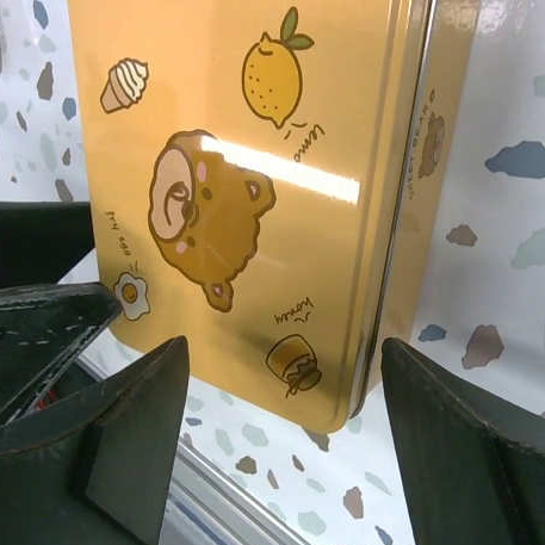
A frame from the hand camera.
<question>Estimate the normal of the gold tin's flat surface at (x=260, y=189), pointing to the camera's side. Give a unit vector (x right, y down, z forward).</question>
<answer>x=-0.56, y=0.31, z=-0.77</answer>
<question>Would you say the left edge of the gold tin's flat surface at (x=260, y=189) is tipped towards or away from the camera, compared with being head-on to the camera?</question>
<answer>Away from the camera.</answer>
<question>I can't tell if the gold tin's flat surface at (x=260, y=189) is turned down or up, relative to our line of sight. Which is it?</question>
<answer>Down.</answer>
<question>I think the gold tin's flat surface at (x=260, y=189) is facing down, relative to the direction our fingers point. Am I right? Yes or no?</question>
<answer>No.</answer>
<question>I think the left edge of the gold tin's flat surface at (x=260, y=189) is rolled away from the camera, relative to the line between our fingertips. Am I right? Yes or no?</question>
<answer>Yes.</answer>
